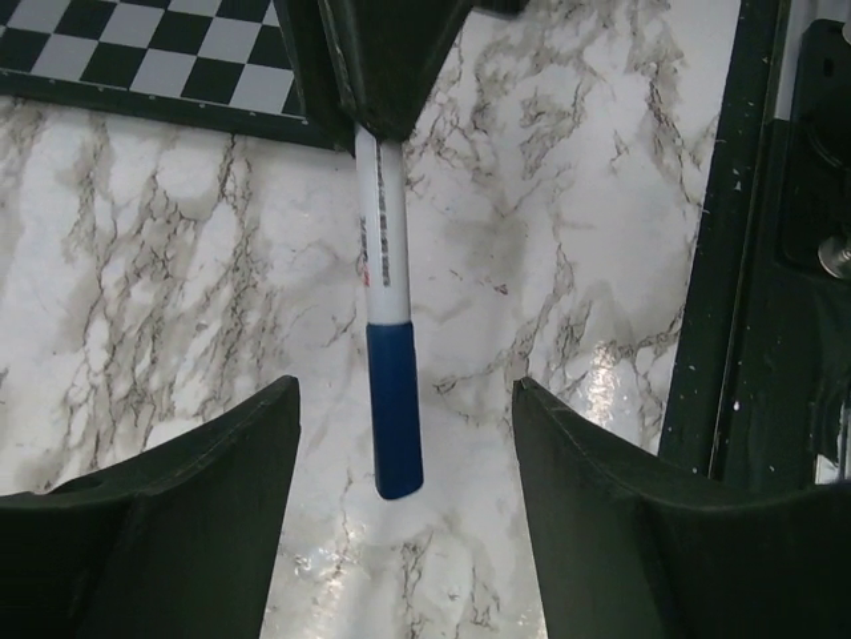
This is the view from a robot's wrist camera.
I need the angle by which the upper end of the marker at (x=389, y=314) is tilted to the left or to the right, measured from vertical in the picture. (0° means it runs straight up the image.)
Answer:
3° left
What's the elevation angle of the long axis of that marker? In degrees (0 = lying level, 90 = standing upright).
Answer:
27°
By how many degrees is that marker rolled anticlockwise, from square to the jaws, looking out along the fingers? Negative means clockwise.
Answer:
3
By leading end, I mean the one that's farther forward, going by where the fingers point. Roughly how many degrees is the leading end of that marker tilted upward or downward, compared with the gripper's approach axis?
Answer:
49° up
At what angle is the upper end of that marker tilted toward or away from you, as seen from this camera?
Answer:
8° toward
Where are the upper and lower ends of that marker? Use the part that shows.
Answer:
(x=380, y=127) and (x=398, y=498)
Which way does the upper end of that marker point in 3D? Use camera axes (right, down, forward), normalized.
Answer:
[-0.04, -0.99, -0.14]
